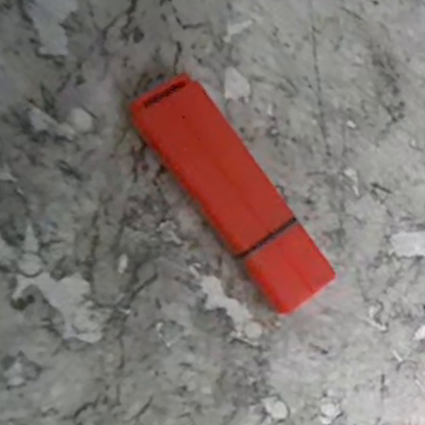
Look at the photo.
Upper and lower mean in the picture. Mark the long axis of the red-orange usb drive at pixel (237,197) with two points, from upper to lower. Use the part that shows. (152,88) and (313,296)
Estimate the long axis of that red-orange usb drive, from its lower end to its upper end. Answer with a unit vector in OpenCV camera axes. (-0.59, -0.80, -0.06)
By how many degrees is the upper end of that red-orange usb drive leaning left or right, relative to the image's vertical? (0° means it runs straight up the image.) left by 38 deg
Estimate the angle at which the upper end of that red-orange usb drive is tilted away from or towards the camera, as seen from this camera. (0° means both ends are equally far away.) towards by 3 deg
